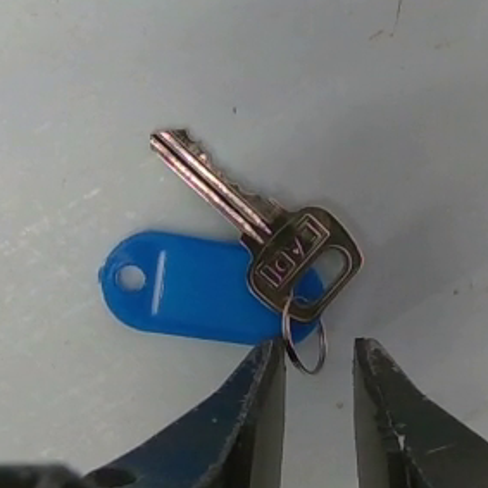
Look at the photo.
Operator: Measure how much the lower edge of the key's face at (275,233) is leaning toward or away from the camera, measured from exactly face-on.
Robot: Toward by 3°
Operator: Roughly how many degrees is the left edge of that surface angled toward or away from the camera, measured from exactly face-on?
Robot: Toward by 7°
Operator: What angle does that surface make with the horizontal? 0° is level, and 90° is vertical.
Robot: 11°
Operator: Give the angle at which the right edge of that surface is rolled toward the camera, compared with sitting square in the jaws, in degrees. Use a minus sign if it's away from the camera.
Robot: -11
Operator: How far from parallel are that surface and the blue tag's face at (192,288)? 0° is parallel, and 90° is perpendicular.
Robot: 8°
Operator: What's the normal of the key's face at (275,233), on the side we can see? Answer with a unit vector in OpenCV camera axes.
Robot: [0.08, -0.05, -1.00]
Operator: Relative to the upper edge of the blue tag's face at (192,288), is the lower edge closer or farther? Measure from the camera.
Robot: Farther
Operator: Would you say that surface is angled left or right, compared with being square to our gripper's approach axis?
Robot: Right
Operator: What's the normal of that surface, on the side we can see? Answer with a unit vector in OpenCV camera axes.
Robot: [0.05, 0.08, -1.00]
